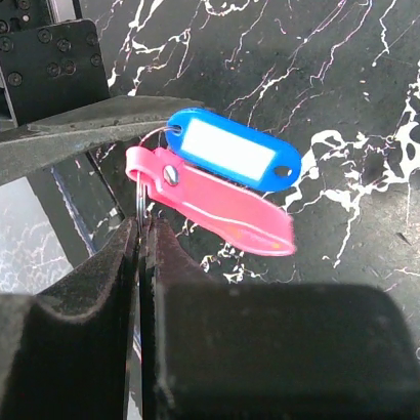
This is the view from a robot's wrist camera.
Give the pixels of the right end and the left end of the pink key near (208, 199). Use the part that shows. (296, 247) and (125, 153)
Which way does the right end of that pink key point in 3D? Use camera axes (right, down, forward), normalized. [0.77, 0.42, 0.49]
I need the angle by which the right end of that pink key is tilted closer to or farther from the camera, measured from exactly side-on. 30° farther from the camera
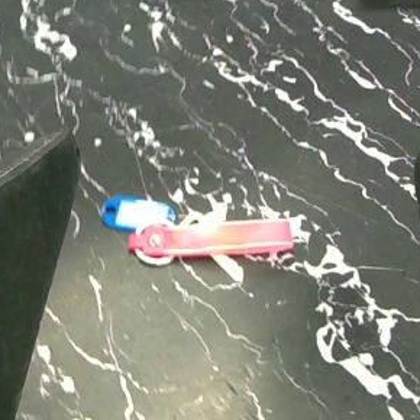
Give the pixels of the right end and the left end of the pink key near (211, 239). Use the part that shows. (292, 234) and (129, 245)
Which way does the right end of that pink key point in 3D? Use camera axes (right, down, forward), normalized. [1.00, -0.05, -0.07]
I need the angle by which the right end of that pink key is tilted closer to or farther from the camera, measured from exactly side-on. 4° closer to the camera
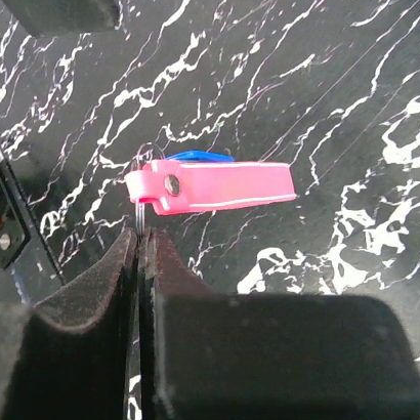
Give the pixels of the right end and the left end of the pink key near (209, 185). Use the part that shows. (295, 182) and (126, 189)
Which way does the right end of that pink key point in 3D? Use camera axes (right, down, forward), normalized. [0.67, -0.07, 0.74]
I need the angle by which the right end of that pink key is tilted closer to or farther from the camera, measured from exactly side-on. 50° farther from the camera
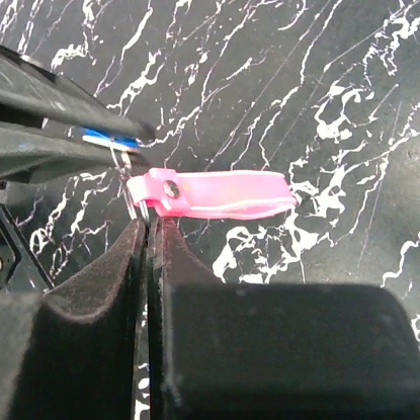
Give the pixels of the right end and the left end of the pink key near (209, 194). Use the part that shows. (296, 197) and (126, 192)
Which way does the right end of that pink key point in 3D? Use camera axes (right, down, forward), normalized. [0.75, 0.00, 0.66]
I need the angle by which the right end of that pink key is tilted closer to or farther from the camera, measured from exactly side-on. 44° farther from the camera
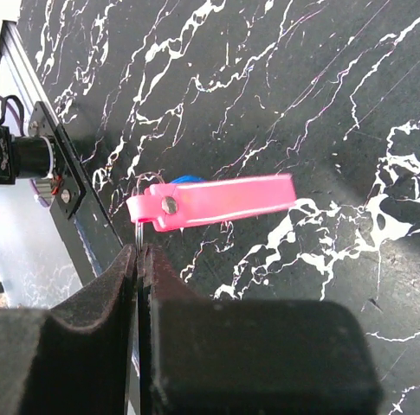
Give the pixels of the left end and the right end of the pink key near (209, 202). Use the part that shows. (128, 212) and (295, 192)
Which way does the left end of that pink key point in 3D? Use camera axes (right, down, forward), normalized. [-0.77, 0.10, -0.63]
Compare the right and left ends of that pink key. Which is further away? the right end
